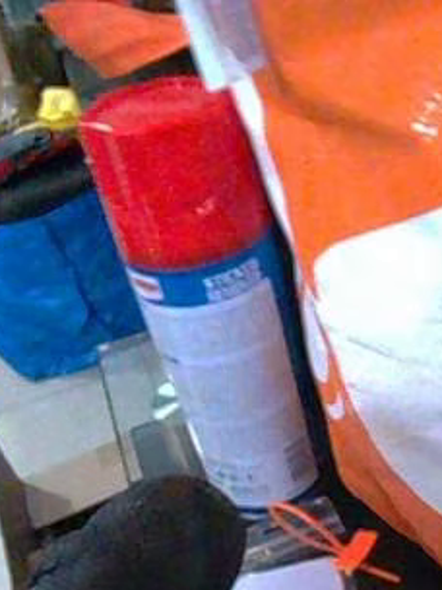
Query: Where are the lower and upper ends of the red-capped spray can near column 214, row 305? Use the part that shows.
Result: column 271, row 504 and column 151, row 80
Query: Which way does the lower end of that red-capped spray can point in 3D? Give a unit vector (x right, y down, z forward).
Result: x=0.22, y=0.86, z=0.47
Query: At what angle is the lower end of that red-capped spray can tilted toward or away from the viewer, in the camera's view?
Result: 31 deg away from the viewer.
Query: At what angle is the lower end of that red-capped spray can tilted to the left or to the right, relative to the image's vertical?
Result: 16 deg to the right.
